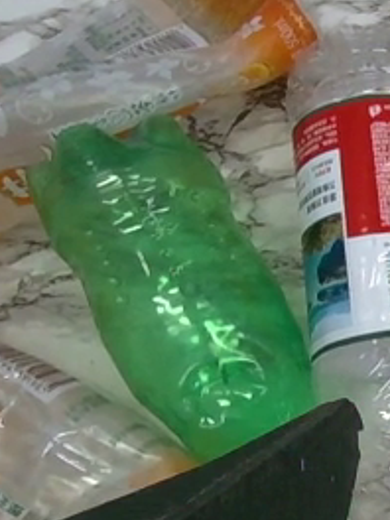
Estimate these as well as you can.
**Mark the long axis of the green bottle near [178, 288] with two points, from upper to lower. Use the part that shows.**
[94, 122] and [255, 438]

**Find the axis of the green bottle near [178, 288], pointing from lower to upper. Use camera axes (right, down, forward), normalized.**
x=-0.38, y=-0.87, z=0.32

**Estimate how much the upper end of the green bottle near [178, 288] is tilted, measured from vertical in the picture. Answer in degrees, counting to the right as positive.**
-27

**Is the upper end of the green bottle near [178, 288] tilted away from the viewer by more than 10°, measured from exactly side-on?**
Yes.

